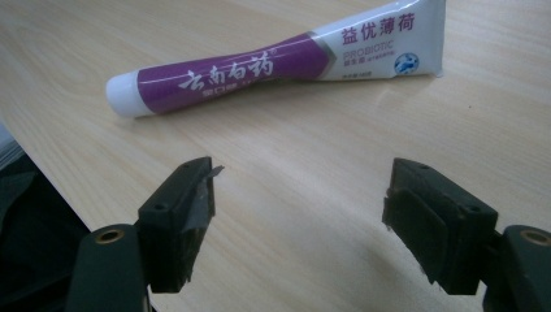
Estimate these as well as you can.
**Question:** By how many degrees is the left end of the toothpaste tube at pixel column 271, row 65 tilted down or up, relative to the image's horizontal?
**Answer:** 11 deg down

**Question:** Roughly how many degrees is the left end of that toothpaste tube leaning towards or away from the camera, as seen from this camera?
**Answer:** 4 deg away

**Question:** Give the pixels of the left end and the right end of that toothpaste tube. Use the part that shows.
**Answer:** column 108, row 99 and column 445, row 31

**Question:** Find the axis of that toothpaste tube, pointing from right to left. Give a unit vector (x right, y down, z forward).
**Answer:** (-0.98, 0.17, 0.10)

